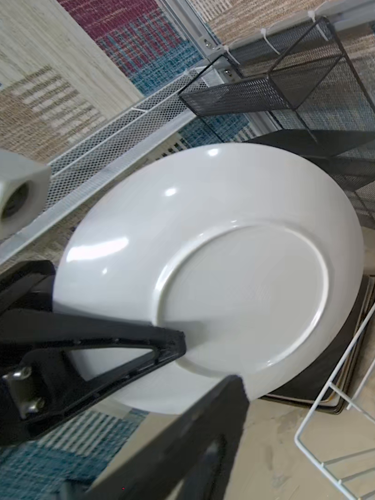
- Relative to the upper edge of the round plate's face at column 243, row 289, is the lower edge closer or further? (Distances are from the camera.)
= Further
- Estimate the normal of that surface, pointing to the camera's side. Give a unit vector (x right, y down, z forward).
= (-0.07, 0.36, -0.93)
